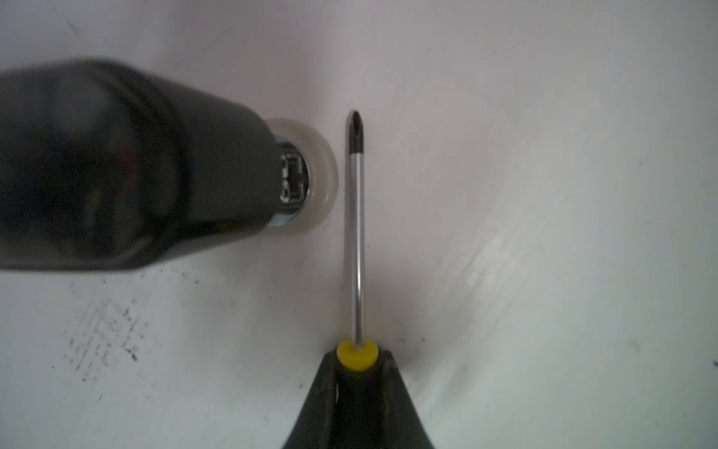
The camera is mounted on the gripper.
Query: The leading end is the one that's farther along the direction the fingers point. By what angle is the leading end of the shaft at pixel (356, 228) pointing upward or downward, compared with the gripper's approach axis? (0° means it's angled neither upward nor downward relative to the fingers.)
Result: upward by 73°
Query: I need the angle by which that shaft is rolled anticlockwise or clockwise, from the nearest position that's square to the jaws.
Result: anticlockwise by 1°
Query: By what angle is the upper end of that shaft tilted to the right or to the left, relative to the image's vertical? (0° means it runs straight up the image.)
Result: to the left by 1°
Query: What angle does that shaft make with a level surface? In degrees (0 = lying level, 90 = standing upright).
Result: 0°
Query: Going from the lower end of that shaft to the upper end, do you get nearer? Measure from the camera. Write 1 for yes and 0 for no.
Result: 1
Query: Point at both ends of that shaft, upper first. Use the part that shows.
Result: (354, 110) and (358, 348)
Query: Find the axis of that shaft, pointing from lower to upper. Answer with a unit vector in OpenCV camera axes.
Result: [-0.02, -0.98, -0.18]
